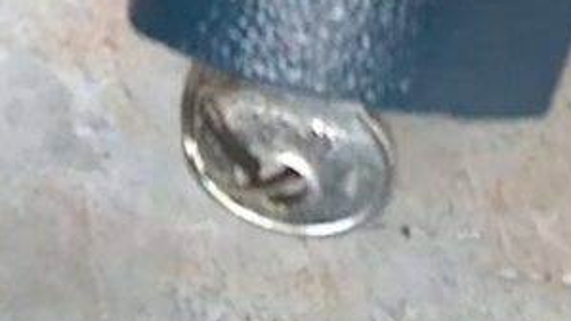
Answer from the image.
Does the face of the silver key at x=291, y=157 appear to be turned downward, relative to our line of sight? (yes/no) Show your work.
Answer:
Normal (right, down, forward): x=0.03, y=0.71, z=-0.70
Result: Yes
